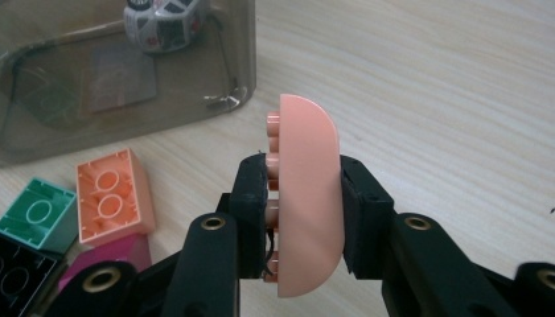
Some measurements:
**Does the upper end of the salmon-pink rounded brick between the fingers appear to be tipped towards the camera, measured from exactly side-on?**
Nope.

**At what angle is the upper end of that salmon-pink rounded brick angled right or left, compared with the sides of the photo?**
2° left.

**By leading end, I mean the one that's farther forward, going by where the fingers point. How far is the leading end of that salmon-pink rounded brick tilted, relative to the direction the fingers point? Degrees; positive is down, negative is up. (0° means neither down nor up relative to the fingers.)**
-52

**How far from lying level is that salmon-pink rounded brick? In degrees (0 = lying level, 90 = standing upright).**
7°.

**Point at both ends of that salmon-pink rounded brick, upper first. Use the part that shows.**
(306, 93) and (312, 297)

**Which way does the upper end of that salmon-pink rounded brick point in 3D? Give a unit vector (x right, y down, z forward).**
[0.01, -0.94, 0.34]

